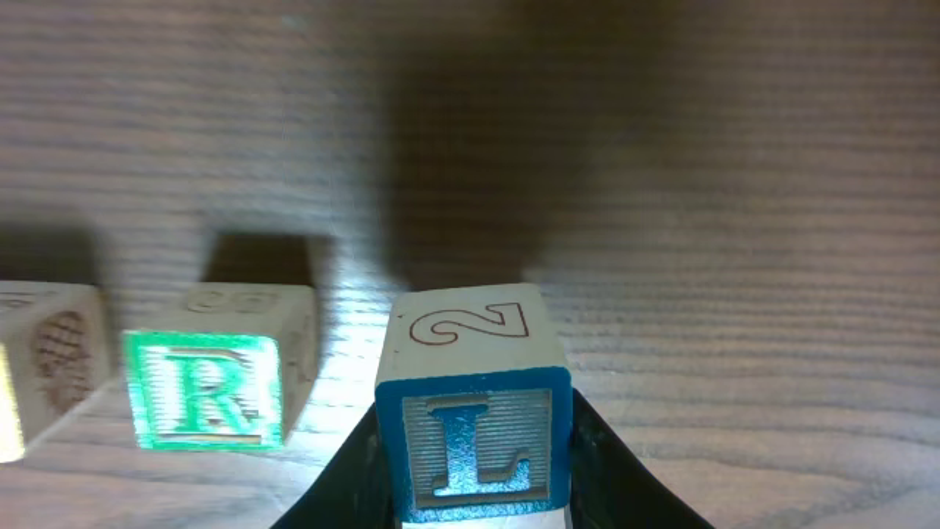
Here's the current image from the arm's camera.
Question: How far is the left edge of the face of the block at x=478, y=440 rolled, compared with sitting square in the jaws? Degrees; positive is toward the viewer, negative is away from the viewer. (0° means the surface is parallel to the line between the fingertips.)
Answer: 3

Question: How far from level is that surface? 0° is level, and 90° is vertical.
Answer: 0 deg

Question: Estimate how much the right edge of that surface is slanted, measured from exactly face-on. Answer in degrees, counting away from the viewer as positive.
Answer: 5

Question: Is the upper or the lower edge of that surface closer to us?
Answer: Upper

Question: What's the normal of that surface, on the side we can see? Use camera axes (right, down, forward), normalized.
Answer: [0.06, 0.26, -0.96]

